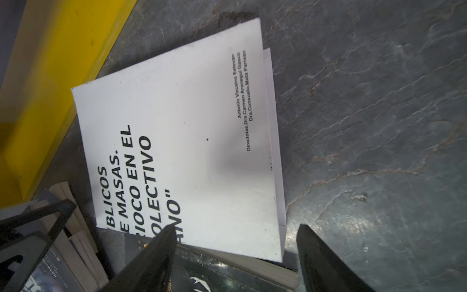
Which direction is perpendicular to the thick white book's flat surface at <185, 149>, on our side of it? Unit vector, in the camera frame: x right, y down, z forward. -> [-0.39, 0.14, -0.91]
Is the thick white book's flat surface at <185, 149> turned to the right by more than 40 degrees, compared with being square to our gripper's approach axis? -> no
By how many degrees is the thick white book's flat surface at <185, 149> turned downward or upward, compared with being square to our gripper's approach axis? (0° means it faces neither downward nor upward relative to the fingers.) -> up by 20 degrees
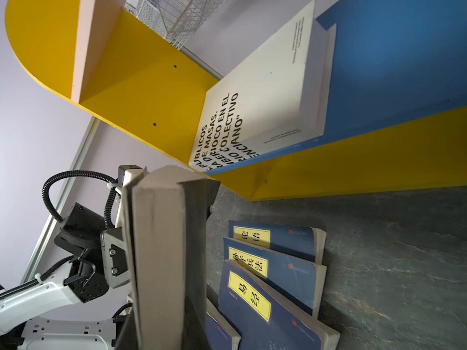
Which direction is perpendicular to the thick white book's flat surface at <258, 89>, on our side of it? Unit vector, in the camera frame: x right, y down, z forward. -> [-0.72, -0.37, -0.59]
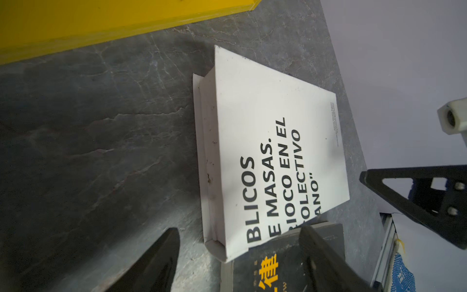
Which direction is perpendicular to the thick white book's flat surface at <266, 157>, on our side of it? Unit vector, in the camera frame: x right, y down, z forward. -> [0.55, -0.11, -0.83]
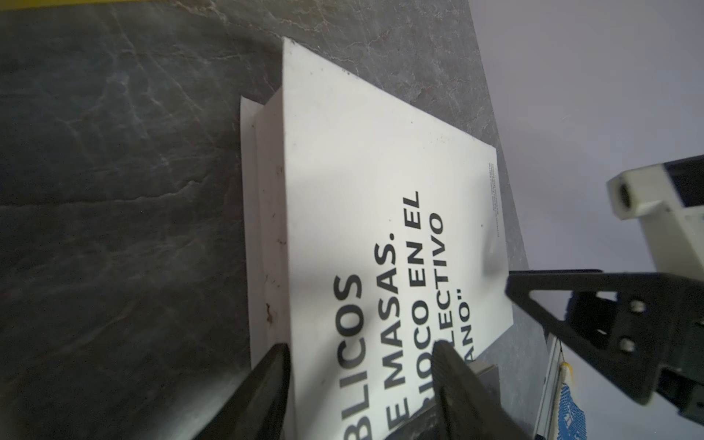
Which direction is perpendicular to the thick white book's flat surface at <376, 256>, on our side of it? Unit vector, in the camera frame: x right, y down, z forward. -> [0.65, -0.09, -0.75]
